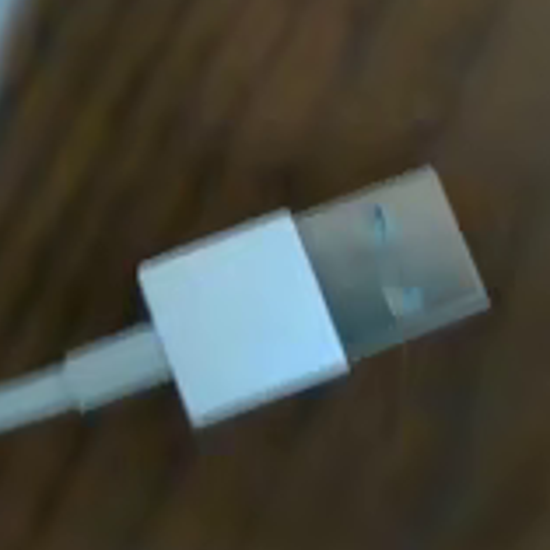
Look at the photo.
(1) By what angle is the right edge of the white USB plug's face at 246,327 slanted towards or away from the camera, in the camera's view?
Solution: 3° towards.
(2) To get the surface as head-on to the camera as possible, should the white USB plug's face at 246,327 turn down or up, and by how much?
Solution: Turn it 6° up.
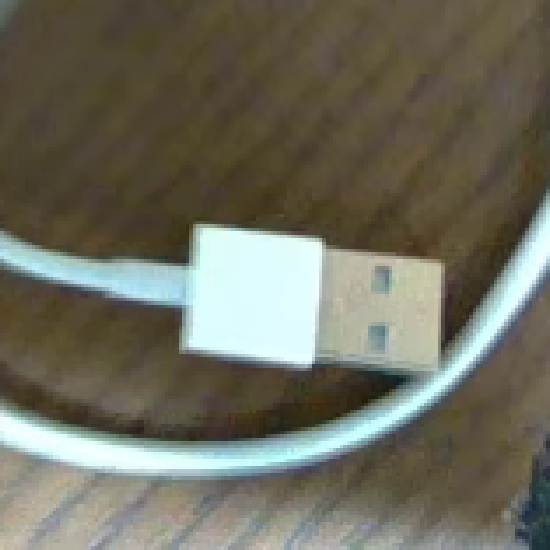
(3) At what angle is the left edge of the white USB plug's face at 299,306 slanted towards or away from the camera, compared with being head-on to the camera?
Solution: 6° towards.
